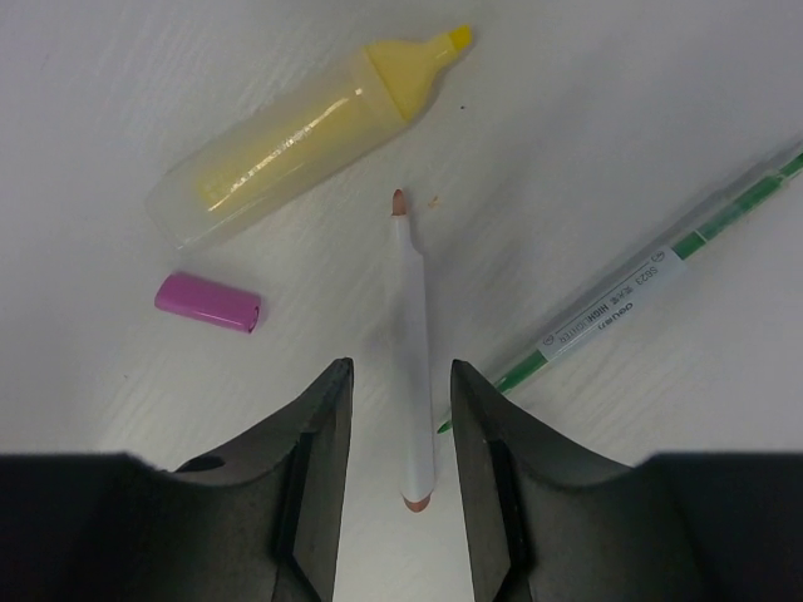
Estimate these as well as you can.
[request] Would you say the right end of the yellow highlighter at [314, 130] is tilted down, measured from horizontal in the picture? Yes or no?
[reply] No.
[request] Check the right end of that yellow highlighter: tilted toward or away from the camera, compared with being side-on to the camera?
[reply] Toward.
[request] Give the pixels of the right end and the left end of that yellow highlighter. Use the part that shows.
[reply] [470, 30] and [161, 229]
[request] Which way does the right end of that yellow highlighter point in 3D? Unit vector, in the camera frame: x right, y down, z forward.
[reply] (0.86, -0.45, -0.23)
